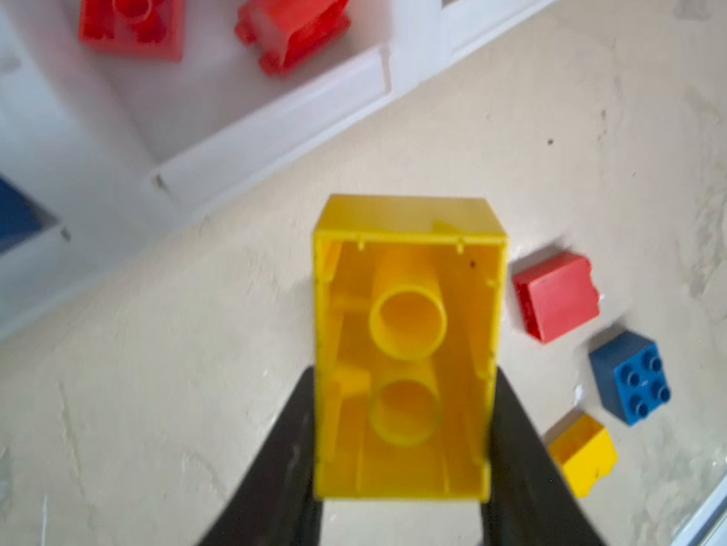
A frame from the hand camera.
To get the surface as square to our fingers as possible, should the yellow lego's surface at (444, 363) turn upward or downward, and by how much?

turn it 25 degrees downward

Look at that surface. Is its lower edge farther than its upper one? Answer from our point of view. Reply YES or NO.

YES

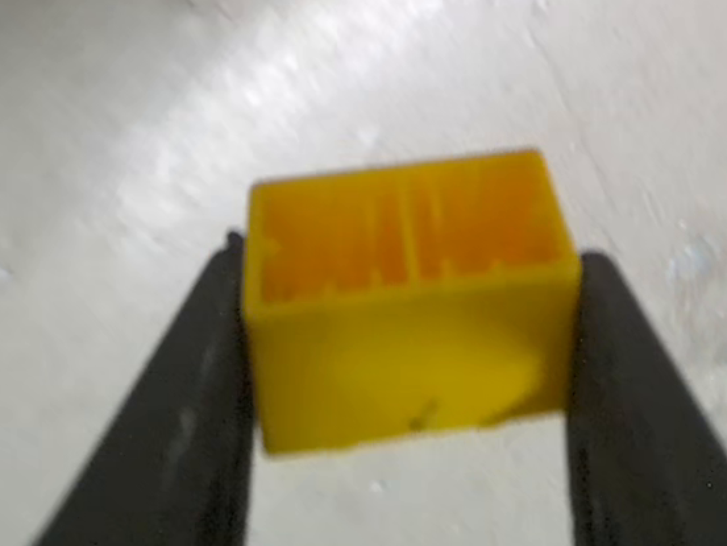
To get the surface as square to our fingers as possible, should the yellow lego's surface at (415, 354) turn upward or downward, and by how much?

turn it 10 degrees downward

